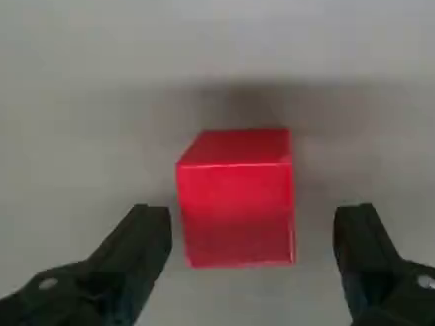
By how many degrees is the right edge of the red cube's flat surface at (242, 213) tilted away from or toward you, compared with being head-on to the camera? 6 deg toward me
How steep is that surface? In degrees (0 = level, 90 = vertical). 1 deg
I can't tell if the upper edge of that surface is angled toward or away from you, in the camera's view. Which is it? toward me
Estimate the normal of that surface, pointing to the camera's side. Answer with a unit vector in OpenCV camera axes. x=-0.15, y=0.33, z=-0.93
